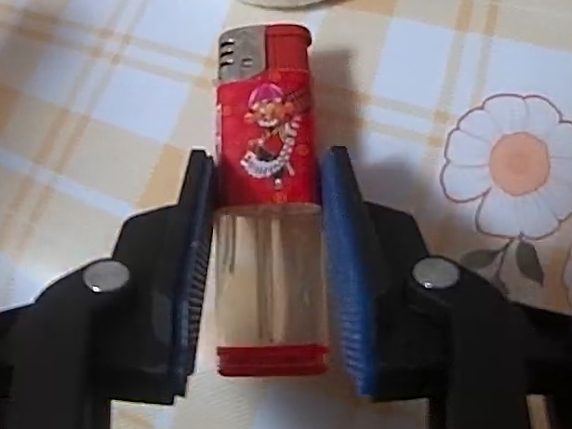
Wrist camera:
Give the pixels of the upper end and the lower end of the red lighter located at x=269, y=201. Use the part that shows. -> x=267, y=24 and x=271, y=375
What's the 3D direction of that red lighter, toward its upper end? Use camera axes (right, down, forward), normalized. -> [-0.02, -0.99, 0.12]
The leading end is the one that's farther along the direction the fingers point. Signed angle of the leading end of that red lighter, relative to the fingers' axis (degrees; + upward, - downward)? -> 50
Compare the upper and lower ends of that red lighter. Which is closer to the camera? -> Lower
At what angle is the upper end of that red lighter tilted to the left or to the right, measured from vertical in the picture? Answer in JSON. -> {"direction": "left", "degrees": 1}
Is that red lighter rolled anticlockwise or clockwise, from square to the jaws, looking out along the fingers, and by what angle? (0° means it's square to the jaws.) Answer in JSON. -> {"direction": "anticlockwise", "degrees": 1}
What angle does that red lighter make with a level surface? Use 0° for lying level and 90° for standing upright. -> 8 deg
